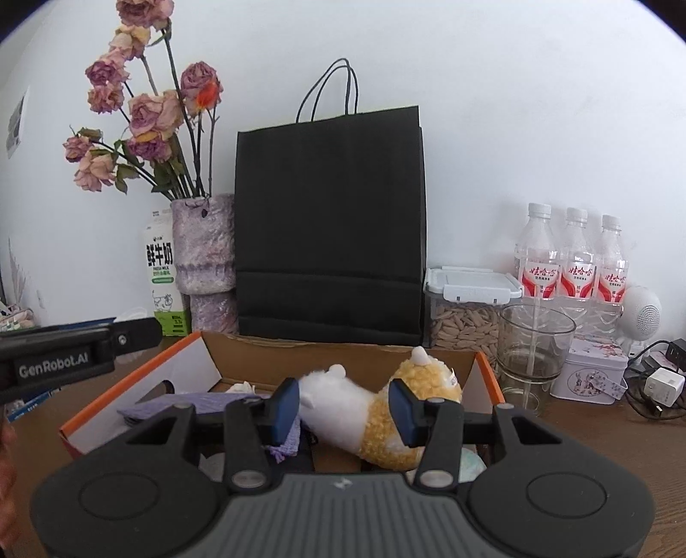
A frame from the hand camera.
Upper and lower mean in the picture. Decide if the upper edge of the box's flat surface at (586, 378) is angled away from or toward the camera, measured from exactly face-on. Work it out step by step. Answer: Normal (right, down, forward): (-0.46, 0.19, -0.86)
Result: toward
